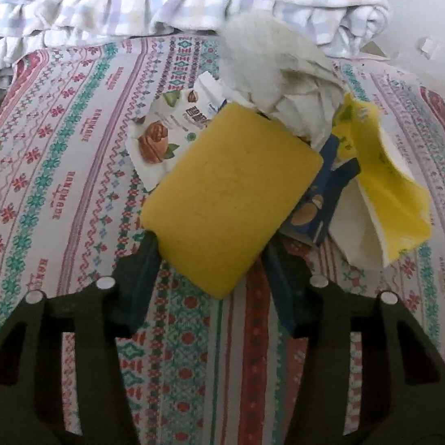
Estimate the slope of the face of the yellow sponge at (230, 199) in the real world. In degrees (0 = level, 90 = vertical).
23°
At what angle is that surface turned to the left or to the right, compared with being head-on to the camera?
2° left
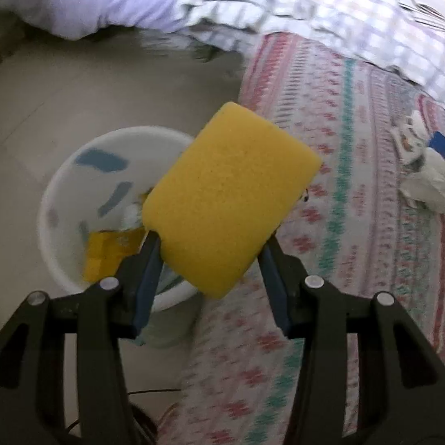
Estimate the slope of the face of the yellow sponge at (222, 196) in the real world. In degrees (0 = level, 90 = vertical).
16°
